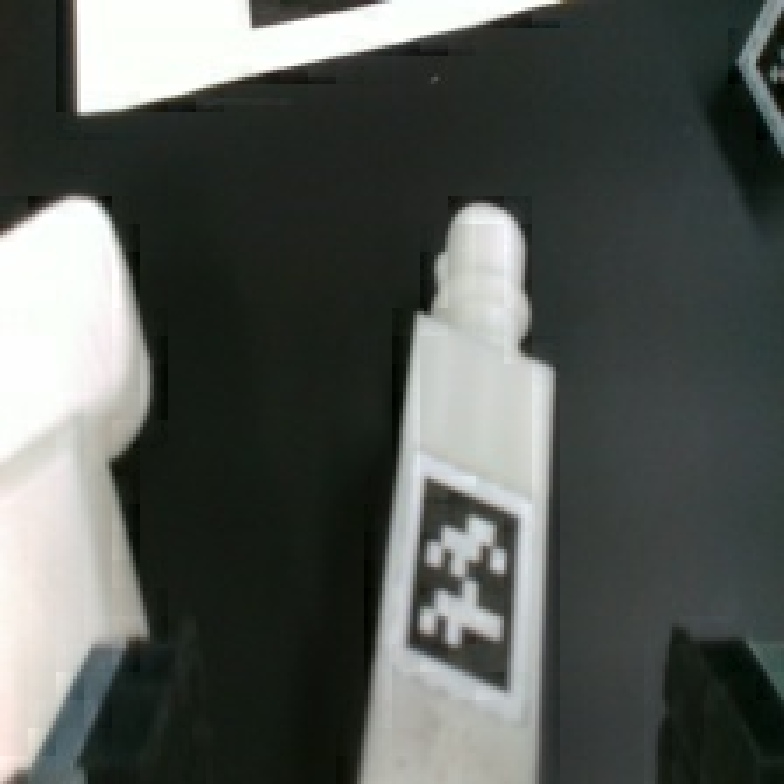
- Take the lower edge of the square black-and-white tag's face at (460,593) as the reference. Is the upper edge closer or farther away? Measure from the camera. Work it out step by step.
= Normal (right, down, forward): x=0.06, y=-0.45, z=-0.89
Result: farther away
